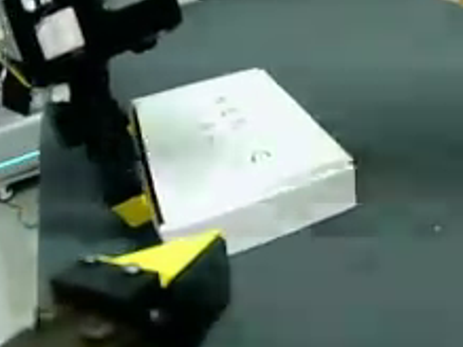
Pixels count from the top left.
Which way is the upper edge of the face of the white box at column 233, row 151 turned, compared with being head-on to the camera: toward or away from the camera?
Away.

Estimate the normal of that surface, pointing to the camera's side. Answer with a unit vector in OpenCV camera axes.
[-0.20, -0.76, -0.62]

